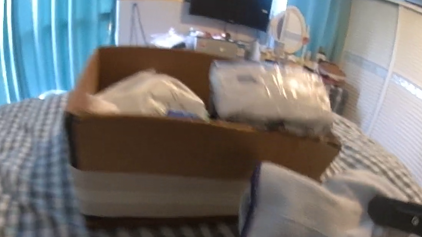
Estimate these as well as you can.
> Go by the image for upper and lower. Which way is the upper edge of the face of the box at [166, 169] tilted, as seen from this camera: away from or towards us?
towards
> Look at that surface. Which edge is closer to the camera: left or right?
left
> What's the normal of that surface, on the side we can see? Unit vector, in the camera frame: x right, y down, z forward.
x=0.25, y=0.46, z=-0.85
